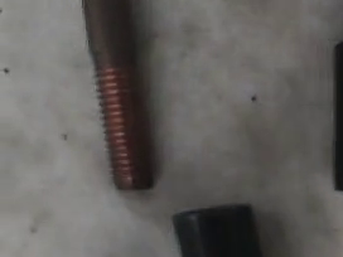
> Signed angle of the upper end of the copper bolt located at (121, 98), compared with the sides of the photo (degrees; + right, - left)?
-10
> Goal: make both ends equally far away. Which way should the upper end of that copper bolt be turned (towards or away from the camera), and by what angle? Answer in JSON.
{"turn": "towards", "degrees": 6}
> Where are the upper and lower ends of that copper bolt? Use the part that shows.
(103, 0) and (137, 189)
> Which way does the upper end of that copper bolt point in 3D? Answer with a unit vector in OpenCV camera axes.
[-0.12, -0.99, 0.05]
